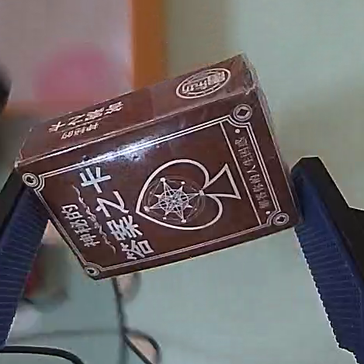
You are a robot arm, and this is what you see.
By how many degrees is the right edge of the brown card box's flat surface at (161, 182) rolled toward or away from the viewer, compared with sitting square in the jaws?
toward the viewer by 2 deg
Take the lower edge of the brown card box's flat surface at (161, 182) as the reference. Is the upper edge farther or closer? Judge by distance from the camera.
closer
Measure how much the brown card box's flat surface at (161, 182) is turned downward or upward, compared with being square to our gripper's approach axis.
downward by 4 deg
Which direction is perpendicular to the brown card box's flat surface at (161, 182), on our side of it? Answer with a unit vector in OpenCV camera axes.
[-0.01, 0.58, -0.81]
